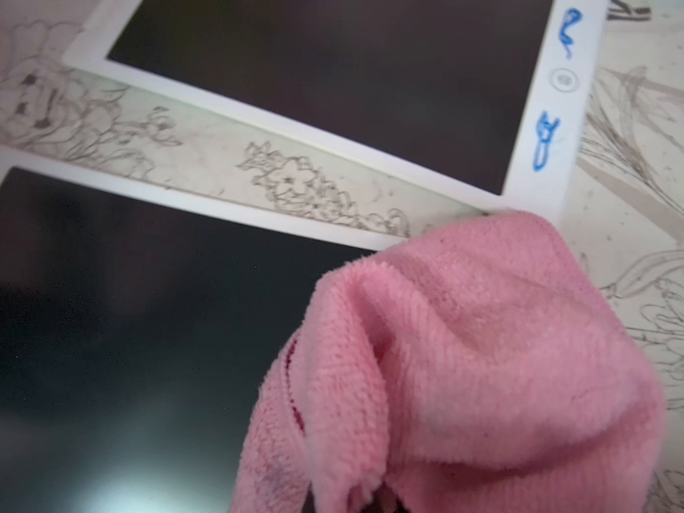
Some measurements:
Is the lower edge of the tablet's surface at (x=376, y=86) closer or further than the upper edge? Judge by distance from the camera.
Closer.

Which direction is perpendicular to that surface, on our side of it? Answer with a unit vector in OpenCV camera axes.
x=-0.01, y=-0.37, z=-0.93

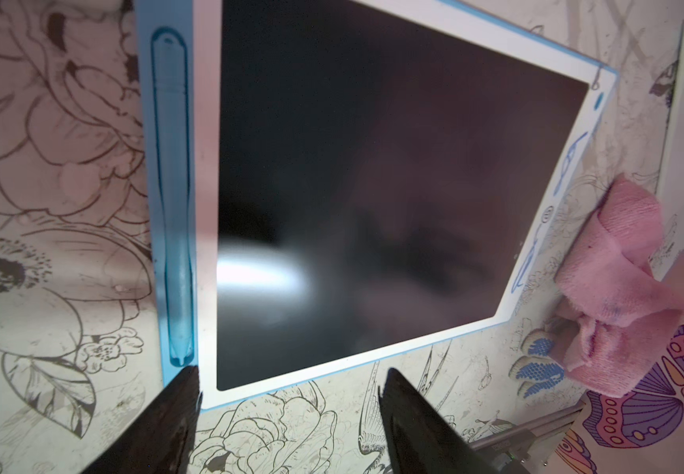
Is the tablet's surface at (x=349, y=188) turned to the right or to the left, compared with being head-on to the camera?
To the right.

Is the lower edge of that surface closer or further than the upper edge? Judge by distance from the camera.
Further.

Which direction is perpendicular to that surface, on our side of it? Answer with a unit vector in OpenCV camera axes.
x=0.52, y=0.39, z=-0.76

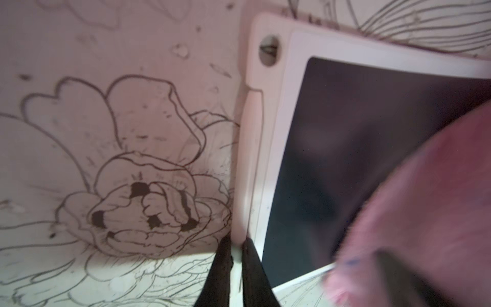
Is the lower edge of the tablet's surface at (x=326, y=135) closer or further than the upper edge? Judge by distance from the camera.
Further.

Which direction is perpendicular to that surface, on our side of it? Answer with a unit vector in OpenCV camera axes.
x=0.34, y=0.47, z=-0.82

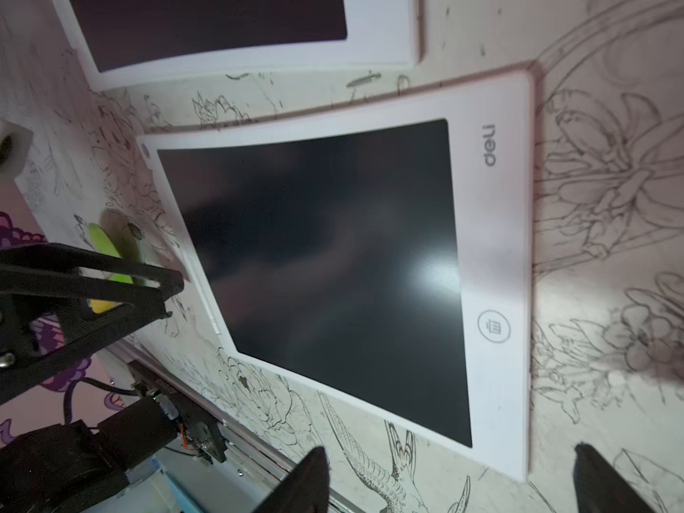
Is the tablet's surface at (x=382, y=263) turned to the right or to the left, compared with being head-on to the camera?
To the left.

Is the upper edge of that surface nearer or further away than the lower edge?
Nearer.

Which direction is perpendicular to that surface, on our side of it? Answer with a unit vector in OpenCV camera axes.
x=-0.70, y=0.35, z=-0.62

